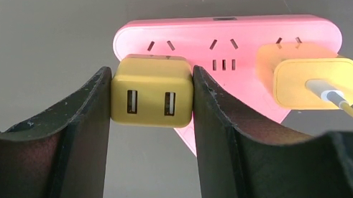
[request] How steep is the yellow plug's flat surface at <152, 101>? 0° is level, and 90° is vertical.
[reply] 12°
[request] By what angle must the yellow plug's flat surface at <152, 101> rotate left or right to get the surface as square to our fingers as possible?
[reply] turn it right by 3°
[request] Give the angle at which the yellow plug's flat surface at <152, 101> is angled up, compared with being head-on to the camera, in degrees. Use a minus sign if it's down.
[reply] -22
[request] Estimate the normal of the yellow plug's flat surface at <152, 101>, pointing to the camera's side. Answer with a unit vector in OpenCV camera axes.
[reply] [0.03, 0.37, -0.93]
